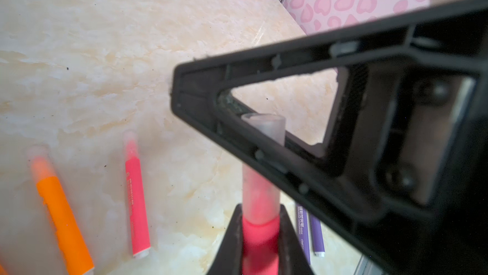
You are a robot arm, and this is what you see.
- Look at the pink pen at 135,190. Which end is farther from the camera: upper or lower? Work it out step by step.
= Ends: upper 129,130; lower 141,258
Axis, lower to upper (right, down, forward): (-0.37, -0.86, 0.35)
Result: The upper end.
